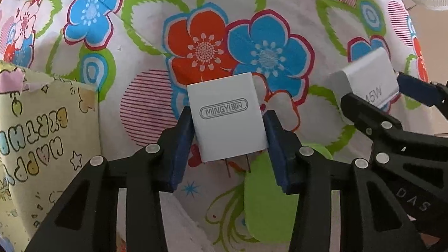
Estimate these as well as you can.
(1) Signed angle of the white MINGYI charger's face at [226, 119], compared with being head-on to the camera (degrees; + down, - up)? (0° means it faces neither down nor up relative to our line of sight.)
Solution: 3
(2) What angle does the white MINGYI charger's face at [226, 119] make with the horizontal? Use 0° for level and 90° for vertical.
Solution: 2°
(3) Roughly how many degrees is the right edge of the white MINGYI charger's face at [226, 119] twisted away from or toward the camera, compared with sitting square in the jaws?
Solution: toward by 1°
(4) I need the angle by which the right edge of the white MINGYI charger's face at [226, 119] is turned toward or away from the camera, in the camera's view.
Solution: 0°
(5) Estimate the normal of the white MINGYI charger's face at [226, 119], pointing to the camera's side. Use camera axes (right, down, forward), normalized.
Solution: [-0.02, 0.10, -1.00]
